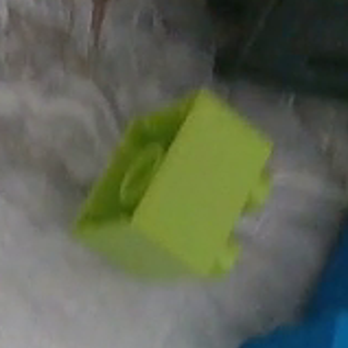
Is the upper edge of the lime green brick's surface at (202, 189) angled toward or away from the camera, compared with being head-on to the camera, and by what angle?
5° away from the camera
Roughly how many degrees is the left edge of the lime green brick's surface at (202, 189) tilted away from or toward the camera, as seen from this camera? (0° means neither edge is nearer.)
29° toward the camera
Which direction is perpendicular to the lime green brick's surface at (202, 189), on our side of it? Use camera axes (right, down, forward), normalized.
x=0.46, y=-0.10, z=-0.89
